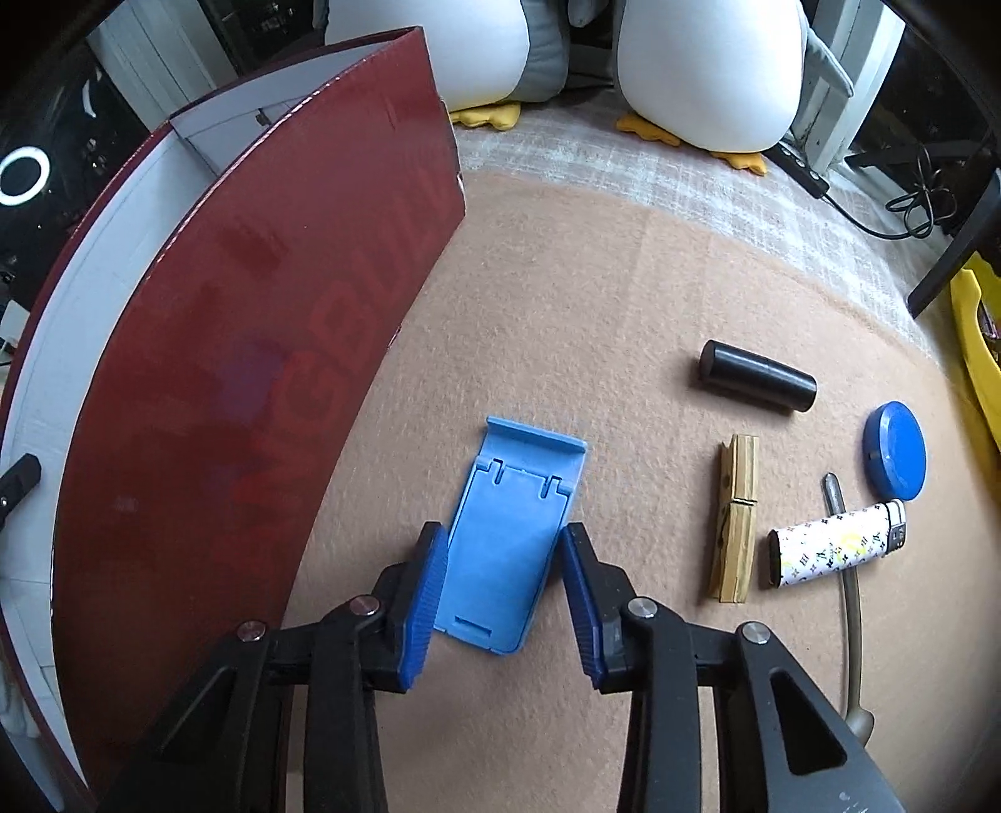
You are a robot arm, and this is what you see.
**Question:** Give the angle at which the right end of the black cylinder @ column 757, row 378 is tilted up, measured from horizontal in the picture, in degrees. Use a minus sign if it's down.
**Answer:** -20

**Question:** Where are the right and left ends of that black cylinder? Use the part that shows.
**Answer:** column 814, row 401 and column 699, row 358

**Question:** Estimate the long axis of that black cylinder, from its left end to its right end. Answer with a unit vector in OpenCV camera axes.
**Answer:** (0.96, 0.24, -0.16)

